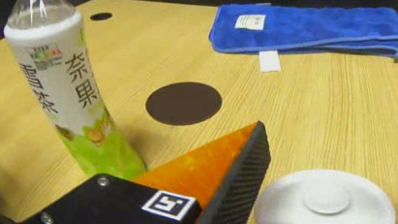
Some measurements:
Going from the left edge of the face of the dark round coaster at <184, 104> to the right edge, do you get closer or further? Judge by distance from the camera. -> Closer
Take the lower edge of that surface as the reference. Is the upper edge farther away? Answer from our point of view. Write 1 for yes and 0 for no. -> 1
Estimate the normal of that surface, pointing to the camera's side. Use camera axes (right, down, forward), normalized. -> (-0.15, -0.78, -0.61)
